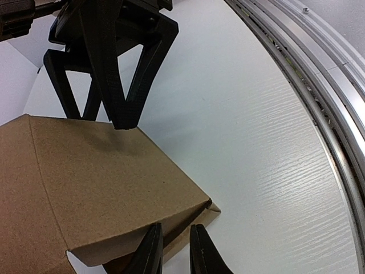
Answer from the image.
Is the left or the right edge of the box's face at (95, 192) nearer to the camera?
left
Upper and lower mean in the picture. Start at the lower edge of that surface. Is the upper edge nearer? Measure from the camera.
no
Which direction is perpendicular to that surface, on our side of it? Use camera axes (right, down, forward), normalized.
[0.43, -0.82, -0.37]
